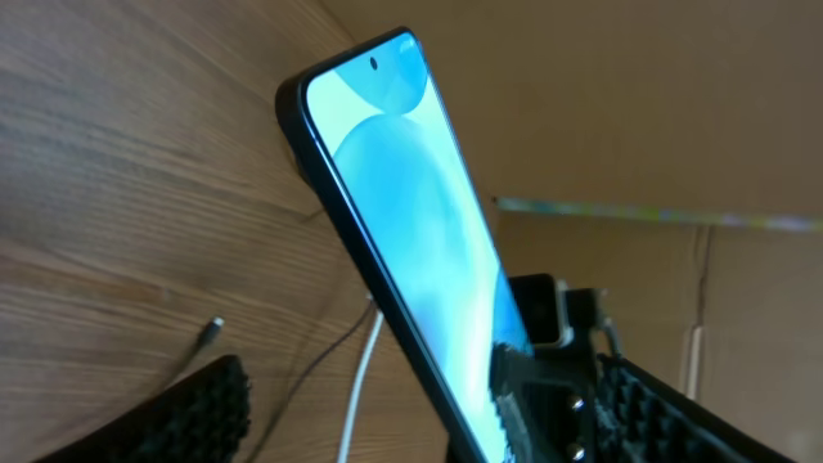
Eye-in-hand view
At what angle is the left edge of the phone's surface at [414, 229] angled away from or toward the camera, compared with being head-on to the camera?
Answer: toward by 59°
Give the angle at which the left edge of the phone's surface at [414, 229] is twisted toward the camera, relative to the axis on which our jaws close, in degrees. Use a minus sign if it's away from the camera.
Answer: 58
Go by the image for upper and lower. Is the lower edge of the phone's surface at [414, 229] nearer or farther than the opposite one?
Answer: nearer
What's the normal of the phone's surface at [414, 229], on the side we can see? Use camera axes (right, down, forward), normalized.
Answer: [0.84, -0.14, -0.52]
